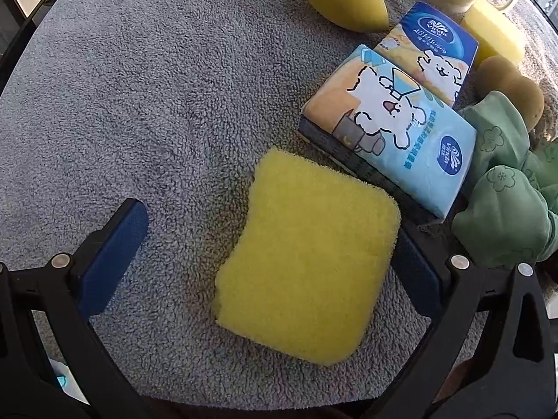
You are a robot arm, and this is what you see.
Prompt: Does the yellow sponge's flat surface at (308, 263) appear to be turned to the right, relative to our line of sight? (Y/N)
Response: Y

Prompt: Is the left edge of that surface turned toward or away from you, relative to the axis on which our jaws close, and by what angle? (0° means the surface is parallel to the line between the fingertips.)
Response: 1° away.

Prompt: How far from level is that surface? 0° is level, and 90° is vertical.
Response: 1°.

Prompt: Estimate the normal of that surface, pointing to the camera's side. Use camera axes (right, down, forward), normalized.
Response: x=0.08, y=-0.19, z=-0.98

